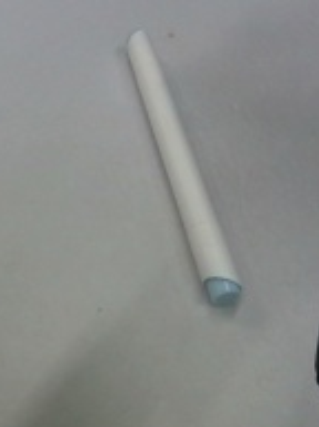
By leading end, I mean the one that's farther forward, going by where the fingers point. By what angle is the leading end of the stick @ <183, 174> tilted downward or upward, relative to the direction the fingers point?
up by 39°
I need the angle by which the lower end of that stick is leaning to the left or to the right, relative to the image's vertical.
right by 19°
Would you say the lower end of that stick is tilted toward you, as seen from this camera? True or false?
true
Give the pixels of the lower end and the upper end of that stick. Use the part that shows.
<229, 307> and <133, 33>
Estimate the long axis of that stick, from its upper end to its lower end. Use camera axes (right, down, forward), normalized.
[0.23, 0.78, -0.59]
